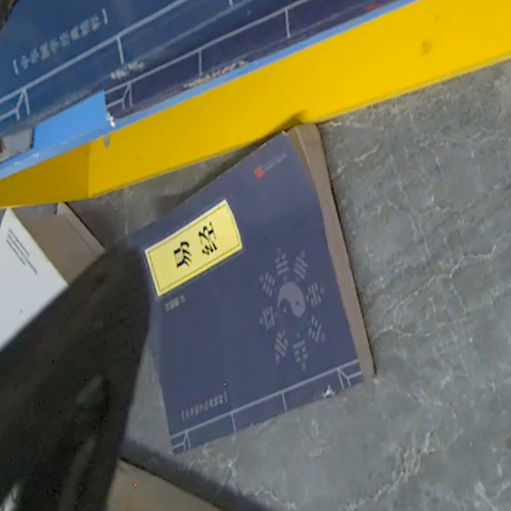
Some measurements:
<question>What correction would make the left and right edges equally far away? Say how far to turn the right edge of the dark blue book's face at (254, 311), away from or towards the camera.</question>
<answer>Turn it away from the camera by 51°.</answer>
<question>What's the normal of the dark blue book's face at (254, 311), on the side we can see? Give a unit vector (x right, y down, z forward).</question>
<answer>x=-0.77, y=0.17, z=-0.62</answer>
